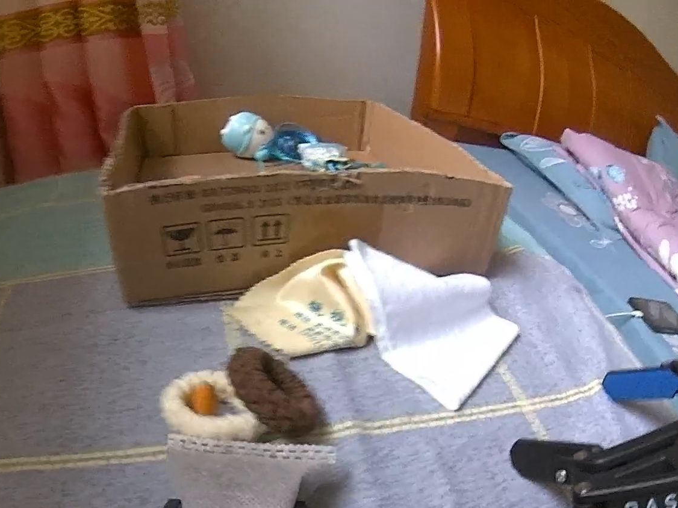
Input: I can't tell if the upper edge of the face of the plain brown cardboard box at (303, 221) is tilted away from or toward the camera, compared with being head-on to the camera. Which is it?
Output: Toward the camera.
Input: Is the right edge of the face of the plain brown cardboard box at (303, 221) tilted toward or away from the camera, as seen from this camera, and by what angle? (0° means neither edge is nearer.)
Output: 18 degrees away from the camera.
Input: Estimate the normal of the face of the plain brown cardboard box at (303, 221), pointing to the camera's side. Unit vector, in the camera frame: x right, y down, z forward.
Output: [0.33, 0.52, -0.79]
